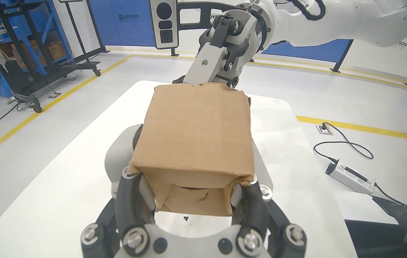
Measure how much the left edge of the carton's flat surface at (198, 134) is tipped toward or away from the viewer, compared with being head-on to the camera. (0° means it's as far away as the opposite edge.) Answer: Toward the viewer by 3°.
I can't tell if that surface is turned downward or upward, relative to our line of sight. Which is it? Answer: Upward.
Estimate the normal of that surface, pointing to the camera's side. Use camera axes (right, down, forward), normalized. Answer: x=0.07, y=-0.59, z=-0.80
